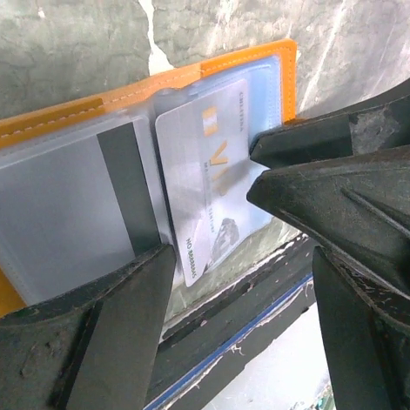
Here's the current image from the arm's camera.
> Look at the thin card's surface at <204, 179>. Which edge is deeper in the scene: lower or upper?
the lower edge
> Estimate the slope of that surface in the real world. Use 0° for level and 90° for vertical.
3°
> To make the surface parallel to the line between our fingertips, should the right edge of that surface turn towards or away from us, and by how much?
turn it 51° towards us
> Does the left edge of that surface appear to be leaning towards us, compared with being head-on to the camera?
yes
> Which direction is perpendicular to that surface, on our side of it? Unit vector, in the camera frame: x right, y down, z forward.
(0.68, 0.36, -0.64)
